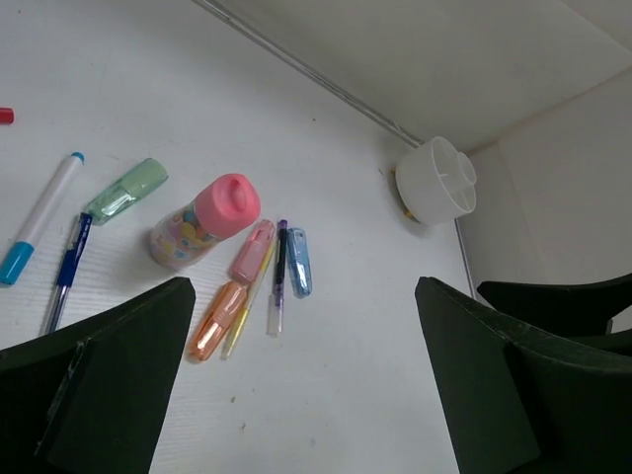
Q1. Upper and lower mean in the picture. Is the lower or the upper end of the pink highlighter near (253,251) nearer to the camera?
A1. lower

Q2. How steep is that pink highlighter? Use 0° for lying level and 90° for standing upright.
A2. 2°

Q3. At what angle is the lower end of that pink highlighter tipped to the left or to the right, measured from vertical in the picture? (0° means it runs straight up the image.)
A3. 27° left

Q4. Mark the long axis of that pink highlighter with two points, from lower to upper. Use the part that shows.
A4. (238,282) and (269,221)

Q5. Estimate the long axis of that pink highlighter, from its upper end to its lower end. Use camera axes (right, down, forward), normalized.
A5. (-0.25, 0.69, -0.68)

